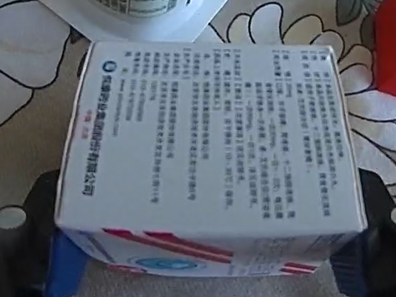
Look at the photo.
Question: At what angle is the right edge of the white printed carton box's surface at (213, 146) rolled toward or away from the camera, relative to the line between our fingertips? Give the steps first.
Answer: Normal (right, down, forward): (0.02, -0.45, -0.89)
Line between the fingertips: (1.00, 0.01, -0.02)
Result: away from the camera by 2°

